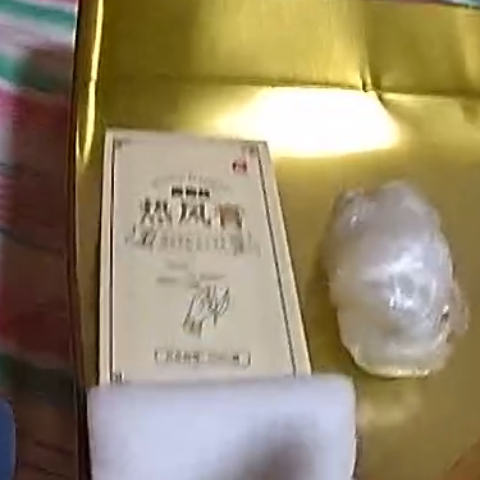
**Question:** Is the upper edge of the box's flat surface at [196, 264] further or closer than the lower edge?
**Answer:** further

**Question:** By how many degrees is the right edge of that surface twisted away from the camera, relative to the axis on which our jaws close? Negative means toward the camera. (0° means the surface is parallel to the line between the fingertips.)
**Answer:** 10

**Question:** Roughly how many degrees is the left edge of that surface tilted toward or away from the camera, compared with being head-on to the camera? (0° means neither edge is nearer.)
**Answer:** 10 degrees toward

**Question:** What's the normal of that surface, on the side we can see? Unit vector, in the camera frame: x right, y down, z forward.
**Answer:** (0.17, -0.66, -0.73)

